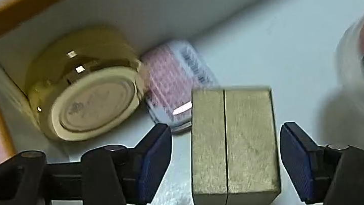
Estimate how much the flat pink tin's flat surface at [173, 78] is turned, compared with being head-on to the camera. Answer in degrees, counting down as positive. -26
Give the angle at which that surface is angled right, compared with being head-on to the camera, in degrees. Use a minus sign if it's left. -4
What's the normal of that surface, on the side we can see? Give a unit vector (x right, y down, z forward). [-0.05, -0.38, -0.92]
